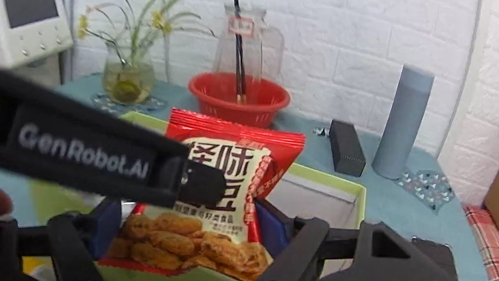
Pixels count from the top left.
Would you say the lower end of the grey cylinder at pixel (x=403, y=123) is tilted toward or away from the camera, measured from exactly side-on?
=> away
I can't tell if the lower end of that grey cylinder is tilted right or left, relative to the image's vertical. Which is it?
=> left
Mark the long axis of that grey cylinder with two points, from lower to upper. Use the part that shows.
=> (x=383, y=176) and (x=419, y=69)
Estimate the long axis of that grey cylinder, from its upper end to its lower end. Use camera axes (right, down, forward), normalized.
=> x=-0.17, y=0.88, z=0.45
